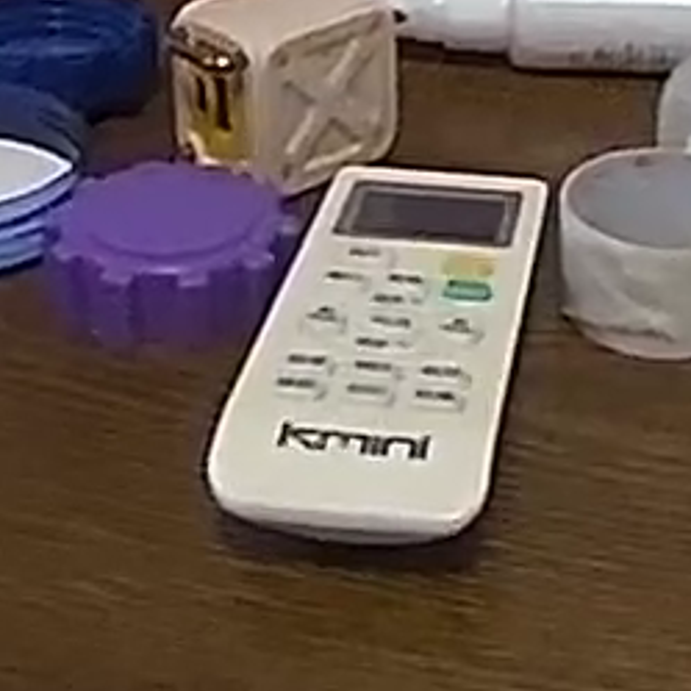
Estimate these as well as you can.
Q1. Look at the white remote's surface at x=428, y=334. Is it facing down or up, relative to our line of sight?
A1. up

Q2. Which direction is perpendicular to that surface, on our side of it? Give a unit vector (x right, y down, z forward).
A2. (0.00, -0.89, -0.46)

